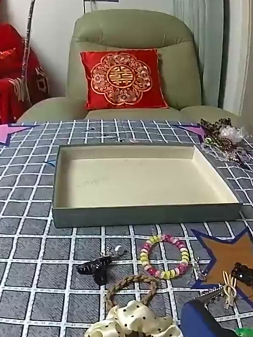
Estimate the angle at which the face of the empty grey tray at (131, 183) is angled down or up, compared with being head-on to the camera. 57° up
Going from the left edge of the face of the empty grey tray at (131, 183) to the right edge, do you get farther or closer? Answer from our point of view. farther
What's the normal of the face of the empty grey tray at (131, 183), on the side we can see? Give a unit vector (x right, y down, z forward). [0.07, -0.87, -0.49]
